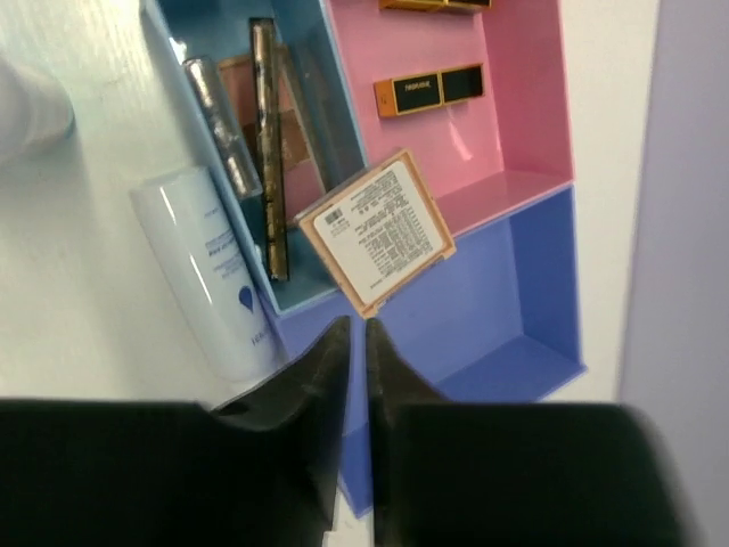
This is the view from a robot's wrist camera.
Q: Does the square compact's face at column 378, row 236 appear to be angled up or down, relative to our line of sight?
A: down
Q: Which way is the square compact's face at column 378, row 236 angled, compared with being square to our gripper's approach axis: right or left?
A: right
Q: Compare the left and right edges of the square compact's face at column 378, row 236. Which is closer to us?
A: the left edge
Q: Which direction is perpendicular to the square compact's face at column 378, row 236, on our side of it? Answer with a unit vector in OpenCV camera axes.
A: (0.38, 0.26, -0.89)
